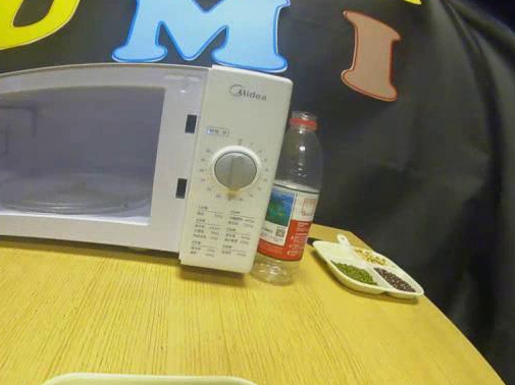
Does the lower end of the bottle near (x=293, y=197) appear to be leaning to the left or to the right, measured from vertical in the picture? Left.
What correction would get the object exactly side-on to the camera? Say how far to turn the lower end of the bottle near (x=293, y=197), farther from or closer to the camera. Turn it closer to the camera by 2°.
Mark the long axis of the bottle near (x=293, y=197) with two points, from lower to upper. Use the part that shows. (x=273, y=283) and (x=306, y=112)
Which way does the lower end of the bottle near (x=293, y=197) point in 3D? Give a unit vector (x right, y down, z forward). x=-0.16, y=0.99, z=0.04
